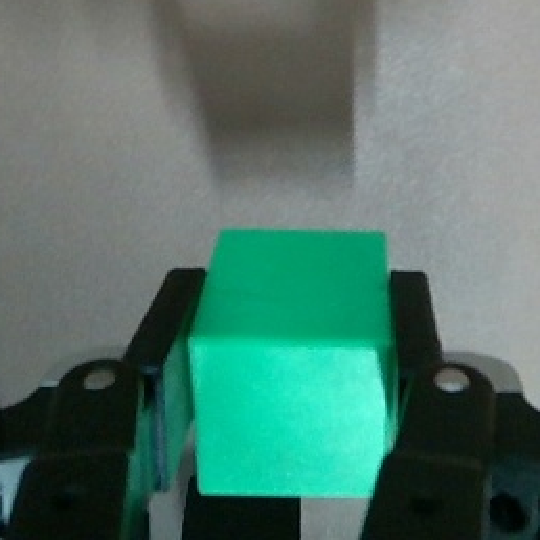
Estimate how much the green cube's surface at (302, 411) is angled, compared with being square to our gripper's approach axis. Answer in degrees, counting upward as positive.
-9
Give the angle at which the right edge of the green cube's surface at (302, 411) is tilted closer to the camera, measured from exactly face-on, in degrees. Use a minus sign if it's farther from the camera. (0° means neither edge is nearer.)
5
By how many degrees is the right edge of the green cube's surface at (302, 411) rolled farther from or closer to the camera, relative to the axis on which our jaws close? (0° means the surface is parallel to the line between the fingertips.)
closer to the camera by 1°
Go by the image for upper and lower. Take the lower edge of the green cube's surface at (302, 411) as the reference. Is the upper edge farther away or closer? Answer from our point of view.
closer
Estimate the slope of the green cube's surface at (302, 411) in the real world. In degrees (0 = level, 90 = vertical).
10°
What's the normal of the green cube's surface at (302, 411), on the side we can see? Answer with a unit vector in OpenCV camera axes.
(-0.10, 0.50, -0.86)
